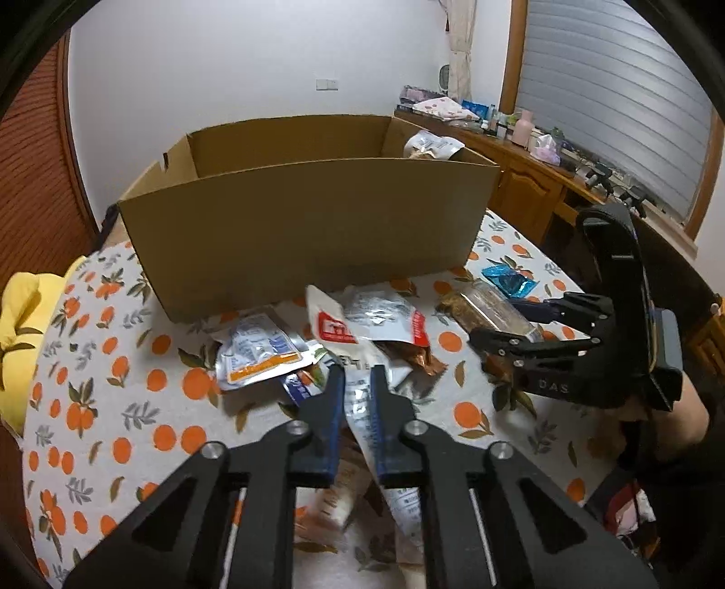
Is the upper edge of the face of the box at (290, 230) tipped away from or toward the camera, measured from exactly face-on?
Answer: Toward the camera
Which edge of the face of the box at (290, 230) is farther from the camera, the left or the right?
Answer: The right edge
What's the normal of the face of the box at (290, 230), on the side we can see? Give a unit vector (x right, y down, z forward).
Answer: [0.34, 0.70, -0.62]
